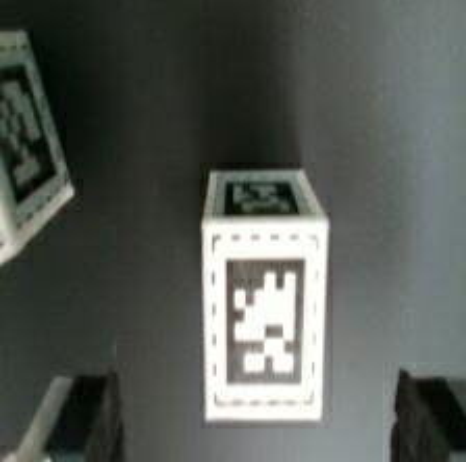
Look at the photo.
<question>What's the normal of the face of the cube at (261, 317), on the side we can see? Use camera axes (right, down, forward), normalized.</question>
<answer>[-0.02, 0.30, -0.95]</answer>
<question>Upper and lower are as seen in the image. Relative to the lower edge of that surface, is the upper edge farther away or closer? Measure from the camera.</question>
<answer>closer</answer>
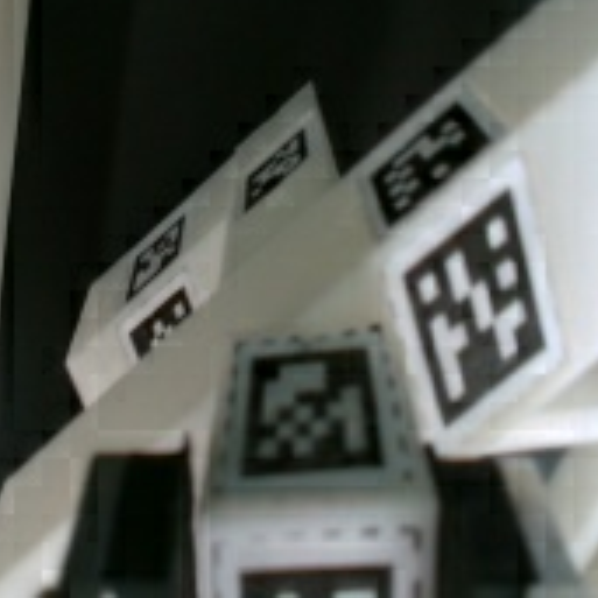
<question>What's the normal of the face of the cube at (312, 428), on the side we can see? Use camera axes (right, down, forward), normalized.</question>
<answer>[0.00, -0.90, -0.43]</answer>
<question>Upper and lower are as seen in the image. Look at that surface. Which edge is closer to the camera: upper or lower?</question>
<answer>the lower edge</answer>
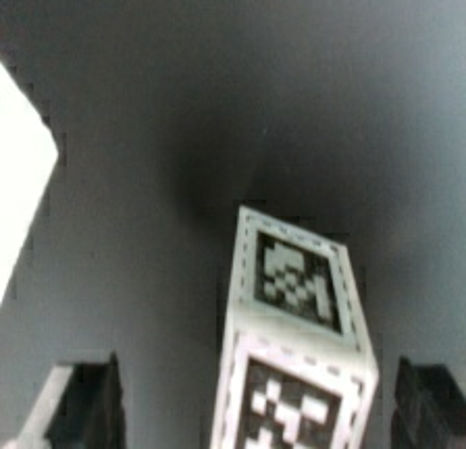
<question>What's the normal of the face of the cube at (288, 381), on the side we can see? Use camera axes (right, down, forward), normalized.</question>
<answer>[-0.12, 0.40, -0.91]</answer>
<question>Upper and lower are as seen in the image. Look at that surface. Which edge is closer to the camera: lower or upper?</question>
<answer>the upper edge</answer>
